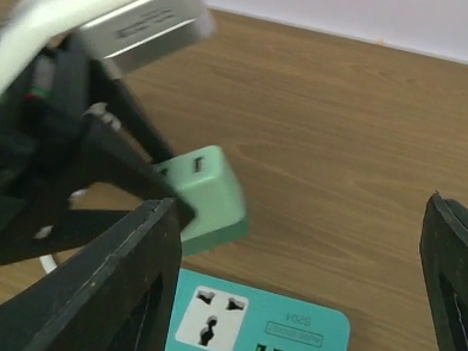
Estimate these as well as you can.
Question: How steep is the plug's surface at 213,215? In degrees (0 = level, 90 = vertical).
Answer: 81 degrees

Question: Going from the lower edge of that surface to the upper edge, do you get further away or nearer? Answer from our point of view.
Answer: nearer

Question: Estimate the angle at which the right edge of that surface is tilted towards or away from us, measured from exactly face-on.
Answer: 6 degrees away from us

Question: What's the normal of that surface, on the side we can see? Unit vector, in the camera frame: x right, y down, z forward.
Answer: x=0.11, y=0.62, z=-0.78

